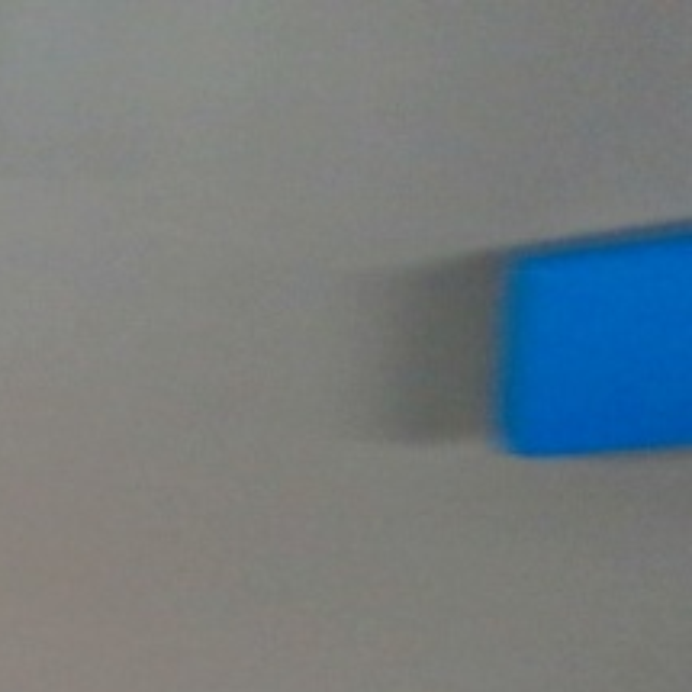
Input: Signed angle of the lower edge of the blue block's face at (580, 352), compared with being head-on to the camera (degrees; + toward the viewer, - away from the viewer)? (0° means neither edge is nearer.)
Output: -6
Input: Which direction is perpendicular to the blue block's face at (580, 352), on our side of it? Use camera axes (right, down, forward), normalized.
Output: x=0.01, y=0.09, z=-1.00
